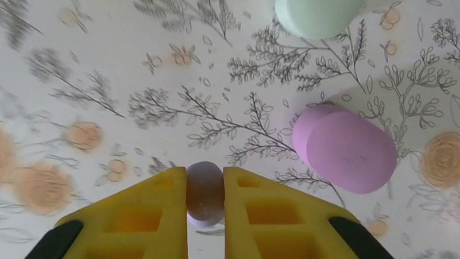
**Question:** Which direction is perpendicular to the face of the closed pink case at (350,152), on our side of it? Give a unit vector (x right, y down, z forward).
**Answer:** (0.18, 0.32, -0.93)

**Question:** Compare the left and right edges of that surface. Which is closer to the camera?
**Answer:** The left edge.

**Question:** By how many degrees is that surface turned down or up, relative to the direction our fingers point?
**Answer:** 18° up.

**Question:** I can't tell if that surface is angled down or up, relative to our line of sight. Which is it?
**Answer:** Down.

